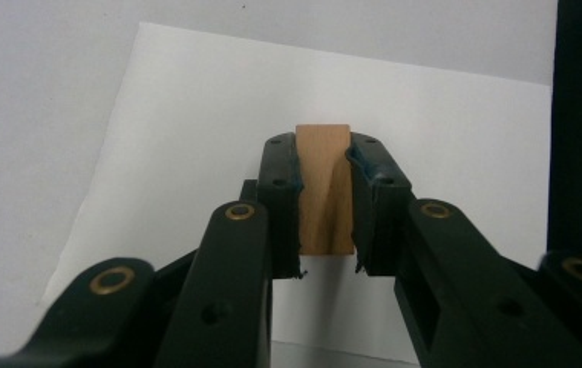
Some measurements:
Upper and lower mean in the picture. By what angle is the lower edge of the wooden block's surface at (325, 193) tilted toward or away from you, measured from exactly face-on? 1° toward
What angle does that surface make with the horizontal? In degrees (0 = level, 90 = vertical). 6°
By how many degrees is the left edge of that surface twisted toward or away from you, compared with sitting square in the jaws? 1° toward
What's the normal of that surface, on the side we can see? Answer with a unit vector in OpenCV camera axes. [-0.03, -0.05, -1.00]
